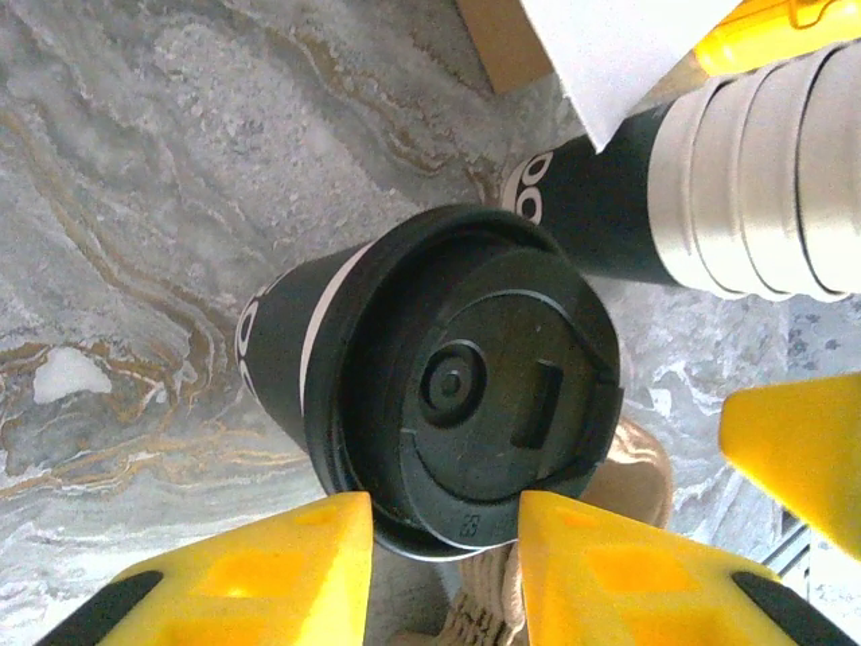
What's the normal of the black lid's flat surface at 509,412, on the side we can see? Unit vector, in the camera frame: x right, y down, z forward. [0.62, 0.15, -0.77]
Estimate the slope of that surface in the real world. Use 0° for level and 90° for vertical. 5°.
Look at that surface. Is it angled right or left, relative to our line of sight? Right.
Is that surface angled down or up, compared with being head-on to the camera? Down.
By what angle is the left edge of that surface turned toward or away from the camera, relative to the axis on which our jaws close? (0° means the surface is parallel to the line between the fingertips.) Toward the camera by 40°.
